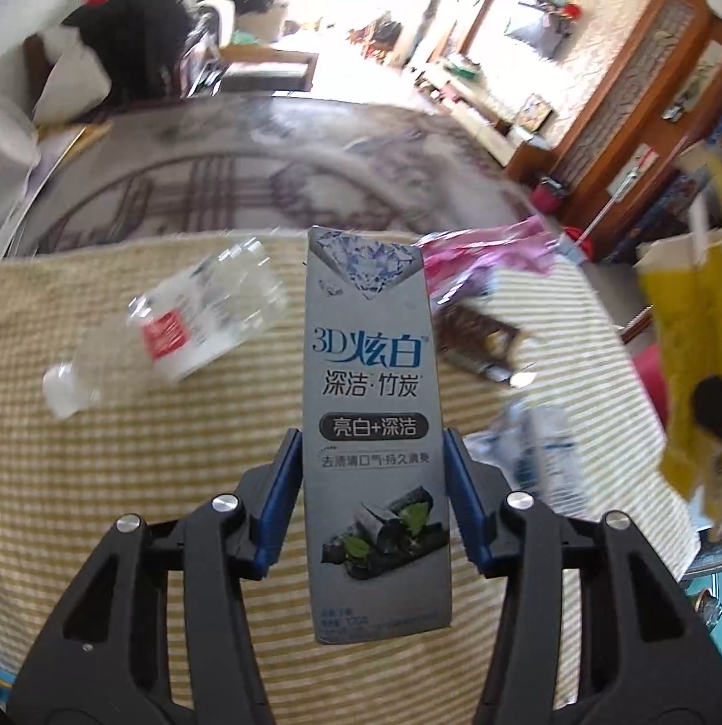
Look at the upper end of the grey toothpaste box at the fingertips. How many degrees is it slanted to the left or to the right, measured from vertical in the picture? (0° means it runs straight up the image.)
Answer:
3 degrees left
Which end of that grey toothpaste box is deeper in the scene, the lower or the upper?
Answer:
upper
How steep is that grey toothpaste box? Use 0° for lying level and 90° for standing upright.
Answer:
10 degrees
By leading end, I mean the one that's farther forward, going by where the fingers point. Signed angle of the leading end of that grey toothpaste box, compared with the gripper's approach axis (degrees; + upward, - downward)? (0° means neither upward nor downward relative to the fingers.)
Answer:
55
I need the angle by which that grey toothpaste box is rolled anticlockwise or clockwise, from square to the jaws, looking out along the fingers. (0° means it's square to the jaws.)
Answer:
3 degrees anticlockwise
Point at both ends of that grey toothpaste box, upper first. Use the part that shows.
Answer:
(366, 224) and (386, 645)
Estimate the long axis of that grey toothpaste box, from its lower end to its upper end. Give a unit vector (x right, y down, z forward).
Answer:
[-0.03, -0.95, 0.31]
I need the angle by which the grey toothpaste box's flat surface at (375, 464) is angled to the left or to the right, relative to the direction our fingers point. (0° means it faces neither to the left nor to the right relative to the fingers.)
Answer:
18 degrees right
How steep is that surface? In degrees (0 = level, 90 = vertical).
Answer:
10 degrees
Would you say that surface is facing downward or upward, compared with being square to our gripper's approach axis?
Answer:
up
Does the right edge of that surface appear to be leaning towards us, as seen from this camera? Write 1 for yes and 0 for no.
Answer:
0
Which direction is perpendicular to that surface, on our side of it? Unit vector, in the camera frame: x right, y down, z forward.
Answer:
[0.23, -0.31, -0.92]
